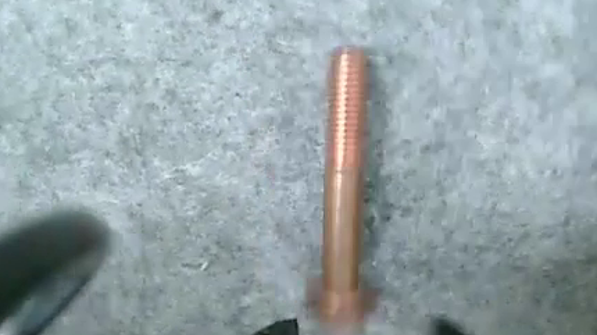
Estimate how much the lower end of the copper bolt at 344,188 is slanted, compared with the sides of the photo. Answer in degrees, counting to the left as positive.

2

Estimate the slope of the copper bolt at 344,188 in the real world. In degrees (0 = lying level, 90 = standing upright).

3°

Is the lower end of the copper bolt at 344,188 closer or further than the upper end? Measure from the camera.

further

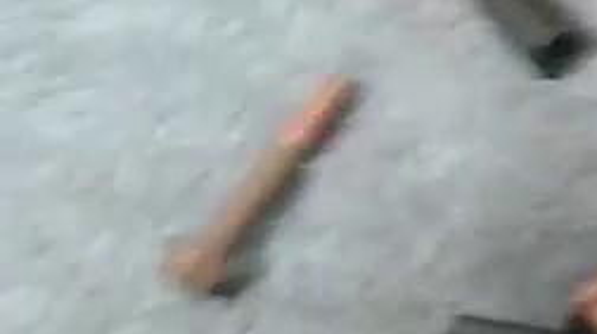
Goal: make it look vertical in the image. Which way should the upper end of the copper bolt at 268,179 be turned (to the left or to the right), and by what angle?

turn it 39° left

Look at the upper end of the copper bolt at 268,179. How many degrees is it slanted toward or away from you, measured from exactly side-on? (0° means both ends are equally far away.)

19° away

